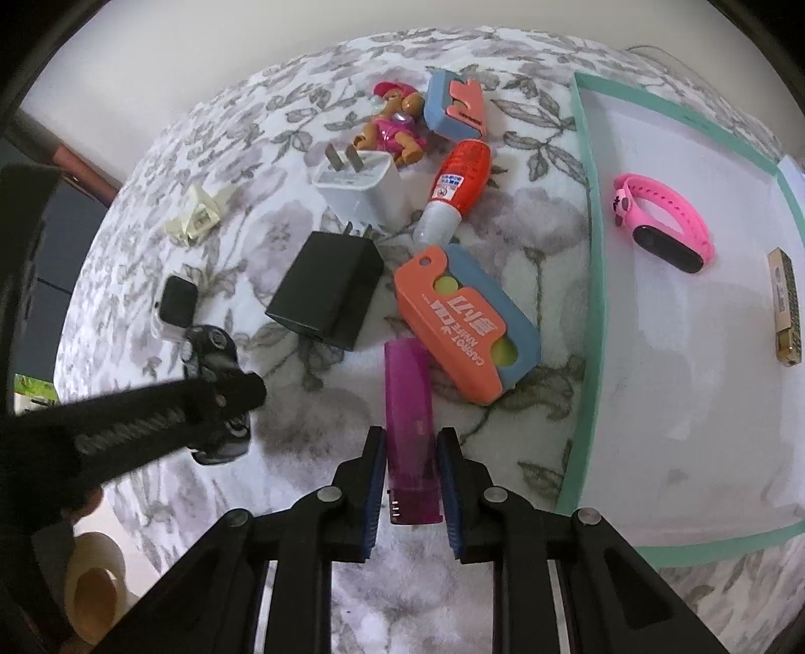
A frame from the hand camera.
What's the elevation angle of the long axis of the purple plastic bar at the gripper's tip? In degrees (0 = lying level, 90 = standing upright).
9°
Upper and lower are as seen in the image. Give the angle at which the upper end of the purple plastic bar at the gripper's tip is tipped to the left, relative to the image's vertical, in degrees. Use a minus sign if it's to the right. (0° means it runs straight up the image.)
4
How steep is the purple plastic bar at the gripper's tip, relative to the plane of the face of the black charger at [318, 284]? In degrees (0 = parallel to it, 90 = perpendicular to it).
5°
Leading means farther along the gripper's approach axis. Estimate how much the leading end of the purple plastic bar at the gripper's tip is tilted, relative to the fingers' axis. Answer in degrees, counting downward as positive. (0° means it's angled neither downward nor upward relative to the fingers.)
-52
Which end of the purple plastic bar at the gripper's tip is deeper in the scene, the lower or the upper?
upper
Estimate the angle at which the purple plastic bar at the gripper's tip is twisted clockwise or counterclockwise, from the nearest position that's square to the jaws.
CCW by 5°
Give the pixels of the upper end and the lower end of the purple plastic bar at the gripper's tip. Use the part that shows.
[404, 338] and [417, 525]
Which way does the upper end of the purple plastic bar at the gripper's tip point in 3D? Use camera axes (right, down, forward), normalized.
[-0.06, -0.88, 0.48]
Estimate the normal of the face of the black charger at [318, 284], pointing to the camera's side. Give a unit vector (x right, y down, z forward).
[-0.23, -0.37, -0.90]
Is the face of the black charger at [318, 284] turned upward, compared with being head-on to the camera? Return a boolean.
true
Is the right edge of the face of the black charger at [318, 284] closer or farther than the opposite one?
closer
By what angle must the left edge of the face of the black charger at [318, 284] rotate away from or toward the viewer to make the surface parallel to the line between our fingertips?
turn it toward the viewer by 13°
